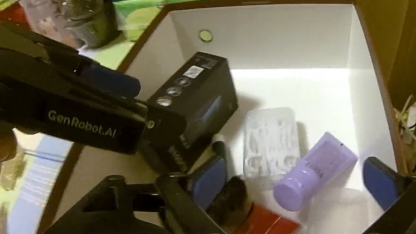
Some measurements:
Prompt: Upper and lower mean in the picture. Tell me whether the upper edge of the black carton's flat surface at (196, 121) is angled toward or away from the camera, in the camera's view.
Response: toward

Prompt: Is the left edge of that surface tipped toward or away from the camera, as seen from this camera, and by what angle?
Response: toward by 50 deg

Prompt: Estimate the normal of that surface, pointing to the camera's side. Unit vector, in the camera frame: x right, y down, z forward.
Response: [0.76, 0.31, -0.58]

